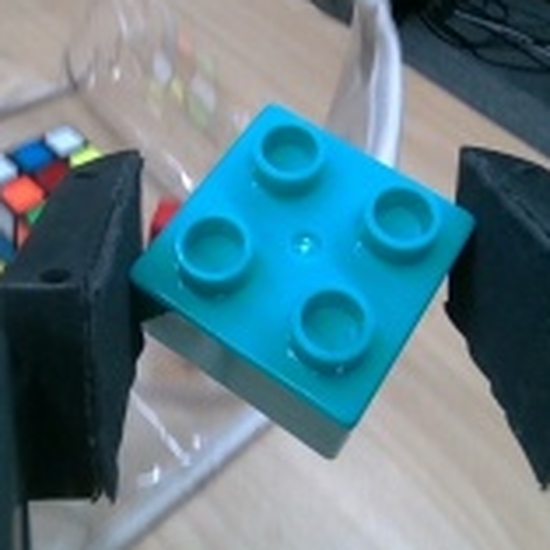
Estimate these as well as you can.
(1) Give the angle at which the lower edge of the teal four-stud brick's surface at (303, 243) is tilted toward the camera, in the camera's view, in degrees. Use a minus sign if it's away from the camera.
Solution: 23
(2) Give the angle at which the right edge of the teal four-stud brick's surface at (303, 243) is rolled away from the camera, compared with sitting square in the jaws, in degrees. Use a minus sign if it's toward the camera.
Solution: 1
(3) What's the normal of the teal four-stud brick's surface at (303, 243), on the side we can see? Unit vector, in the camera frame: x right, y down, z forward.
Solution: (0.08, -0.35, -0.93)
